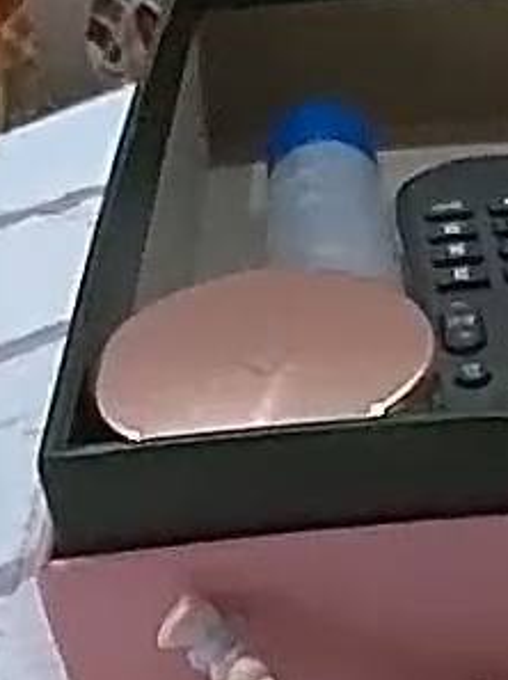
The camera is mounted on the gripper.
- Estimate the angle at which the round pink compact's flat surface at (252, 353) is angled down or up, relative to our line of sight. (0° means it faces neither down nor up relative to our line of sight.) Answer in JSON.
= {"direction": "up", "degrees": 57}
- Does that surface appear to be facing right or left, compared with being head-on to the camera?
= Left.
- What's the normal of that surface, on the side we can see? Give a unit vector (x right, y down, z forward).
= [-0.13, -0.84, -0.52]
